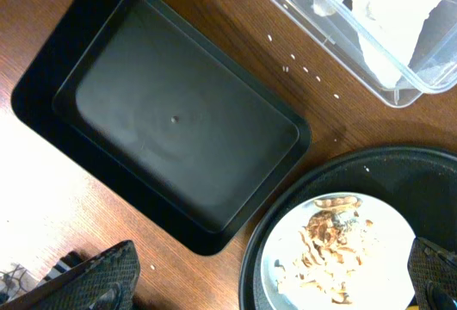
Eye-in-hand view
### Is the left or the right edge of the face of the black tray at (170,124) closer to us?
The right edge

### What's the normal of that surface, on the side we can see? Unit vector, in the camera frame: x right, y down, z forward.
[-0.17, 0.13, -0.98]

